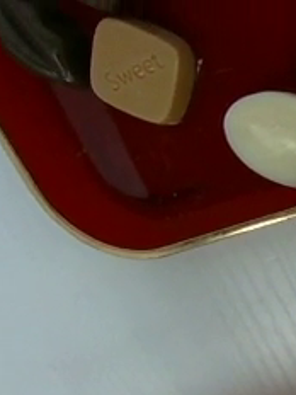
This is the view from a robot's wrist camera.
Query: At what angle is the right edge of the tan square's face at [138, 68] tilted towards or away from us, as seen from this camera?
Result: Towards by 23 deg
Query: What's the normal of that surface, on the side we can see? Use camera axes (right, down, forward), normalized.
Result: [-0.39, 0.22, -0.89]
